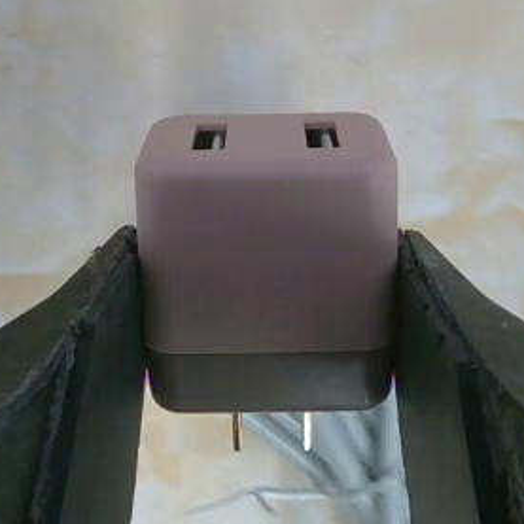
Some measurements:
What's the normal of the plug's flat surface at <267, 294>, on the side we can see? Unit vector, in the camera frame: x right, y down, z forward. x=0.03, y=0.42, z=-0.91
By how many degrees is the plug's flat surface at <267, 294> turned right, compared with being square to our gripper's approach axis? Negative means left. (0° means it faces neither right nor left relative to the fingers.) 3
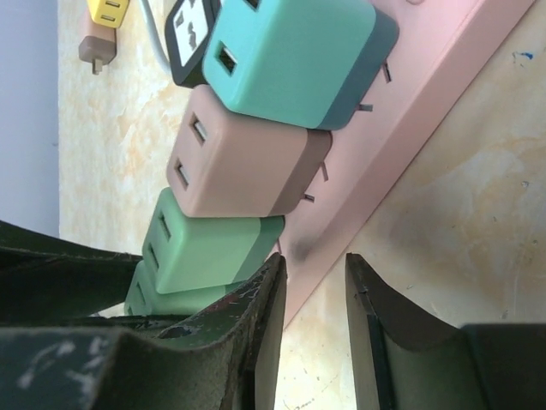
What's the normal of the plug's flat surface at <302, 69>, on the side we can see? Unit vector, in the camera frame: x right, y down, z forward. x=0.43, y=0.68, z=-0.60
